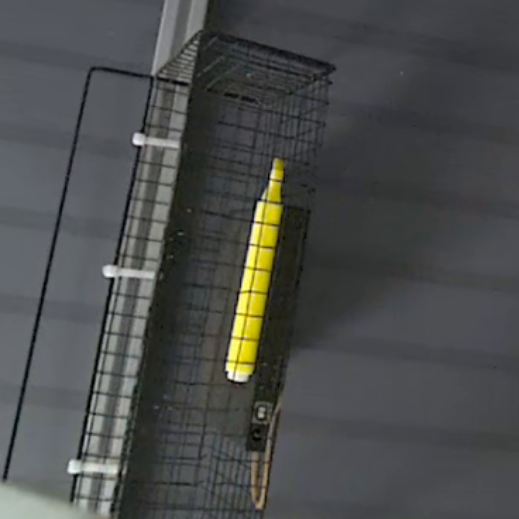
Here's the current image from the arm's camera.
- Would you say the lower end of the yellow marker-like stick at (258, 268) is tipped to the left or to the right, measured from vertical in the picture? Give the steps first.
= Ends: lower (236, 381); upper (278, 159)
Result: Left
